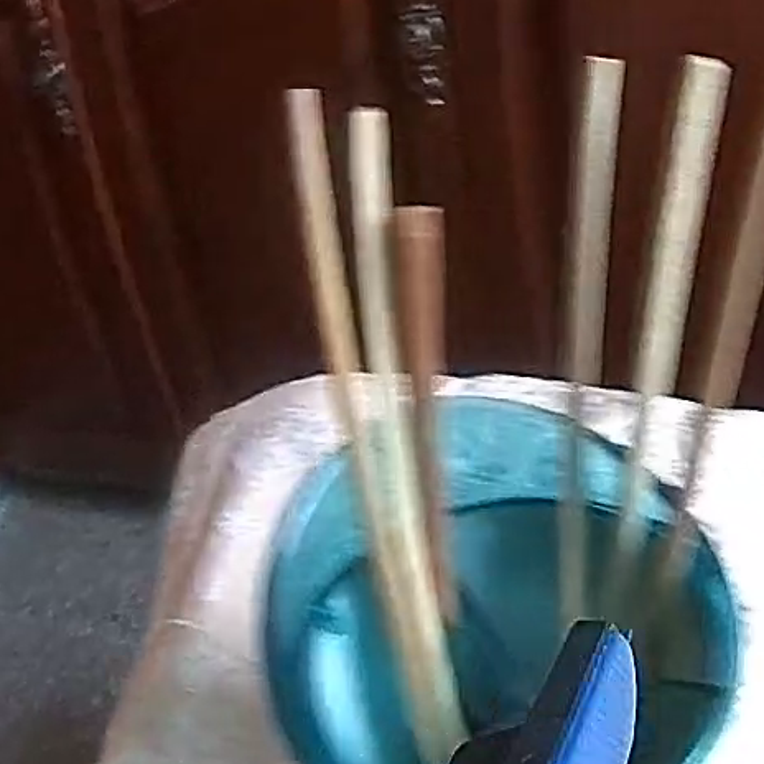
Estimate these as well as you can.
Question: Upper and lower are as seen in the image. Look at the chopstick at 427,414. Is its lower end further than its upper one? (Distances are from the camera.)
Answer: yes

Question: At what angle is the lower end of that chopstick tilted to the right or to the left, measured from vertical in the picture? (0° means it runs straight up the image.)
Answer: 4 deg right

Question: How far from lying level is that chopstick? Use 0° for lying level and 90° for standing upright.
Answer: 66 deg

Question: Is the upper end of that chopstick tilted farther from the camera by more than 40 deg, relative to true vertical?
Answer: no

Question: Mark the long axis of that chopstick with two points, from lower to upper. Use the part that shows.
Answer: 448,622 and 418,206

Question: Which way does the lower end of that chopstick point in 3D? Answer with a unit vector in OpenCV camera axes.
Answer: x=0.08, y=0.98, z=0.20

